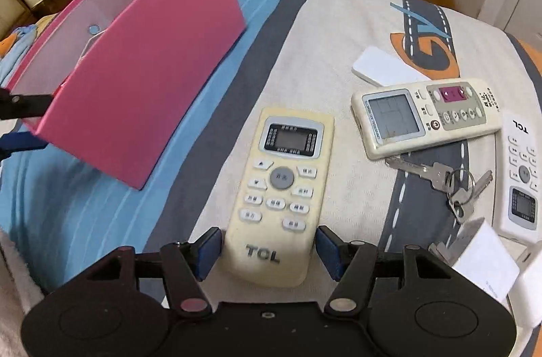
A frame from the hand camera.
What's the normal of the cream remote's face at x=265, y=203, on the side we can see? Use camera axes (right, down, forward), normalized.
(-0.17, -0.32, -0.93)
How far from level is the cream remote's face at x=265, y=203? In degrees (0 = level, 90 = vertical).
3°
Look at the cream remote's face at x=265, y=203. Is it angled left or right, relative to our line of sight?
Left
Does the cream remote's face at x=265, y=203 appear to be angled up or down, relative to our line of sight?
Up
